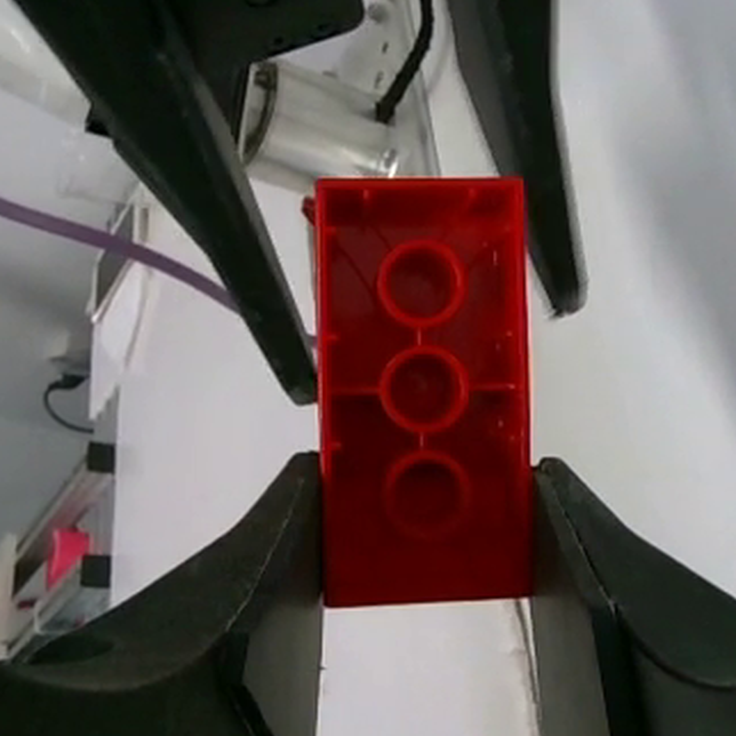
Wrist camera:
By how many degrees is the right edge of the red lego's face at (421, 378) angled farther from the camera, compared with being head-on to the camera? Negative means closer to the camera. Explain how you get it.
Normal (right, down, forward): [0.01, -0.03, -1.00]
Result: 4
